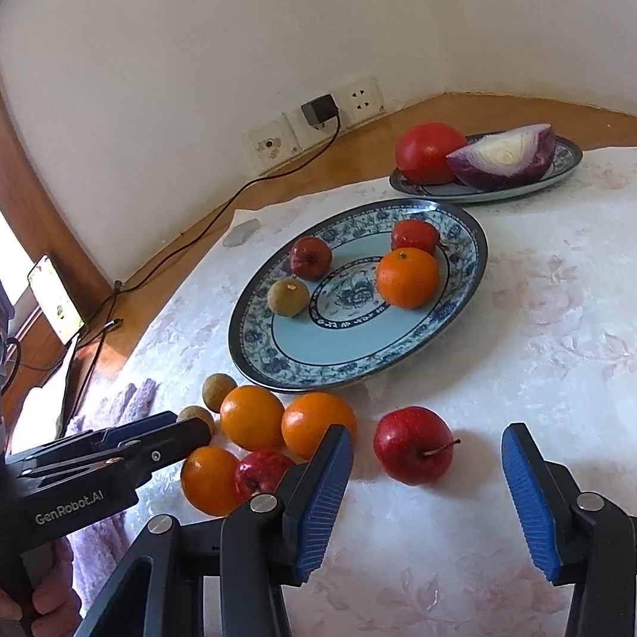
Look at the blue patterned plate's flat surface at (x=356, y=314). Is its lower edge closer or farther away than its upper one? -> Closer.
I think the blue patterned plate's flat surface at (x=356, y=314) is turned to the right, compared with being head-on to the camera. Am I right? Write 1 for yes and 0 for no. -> 0
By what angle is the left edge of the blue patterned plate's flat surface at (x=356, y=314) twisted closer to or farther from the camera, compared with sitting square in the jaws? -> Farther by 16 deg.
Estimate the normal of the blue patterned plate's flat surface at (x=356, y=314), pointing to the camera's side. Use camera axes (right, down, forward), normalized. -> [-0.47, -0.68, -0.57]
